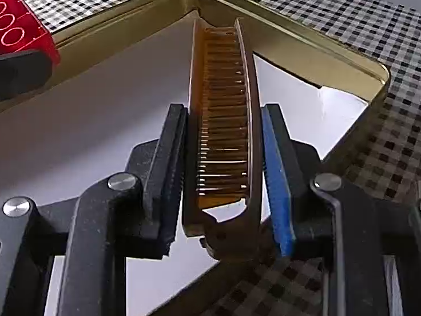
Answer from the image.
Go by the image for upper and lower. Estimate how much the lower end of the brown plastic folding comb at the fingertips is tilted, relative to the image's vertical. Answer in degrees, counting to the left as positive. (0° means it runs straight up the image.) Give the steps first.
Ends: lower (226, 260); upper (223, 17)
Result: -1

